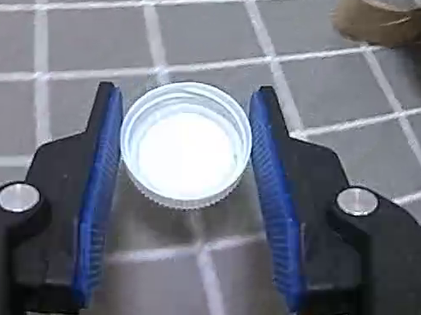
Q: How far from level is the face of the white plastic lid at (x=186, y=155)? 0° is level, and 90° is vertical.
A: 12 degrees
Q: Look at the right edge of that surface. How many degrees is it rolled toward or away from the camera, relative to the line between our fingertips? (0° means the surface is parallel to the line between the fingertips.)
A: 0 degrees
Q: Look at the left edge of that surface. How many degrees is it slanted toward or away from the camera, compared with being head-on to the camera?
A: toward the camera by 1 degree
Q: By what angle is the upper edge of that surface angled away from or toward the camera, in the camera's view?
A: away from the camera by 19 degrees
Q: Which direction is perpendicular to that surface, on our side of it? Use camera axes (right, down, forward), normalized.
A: (0.06, -0.32, -0.95)
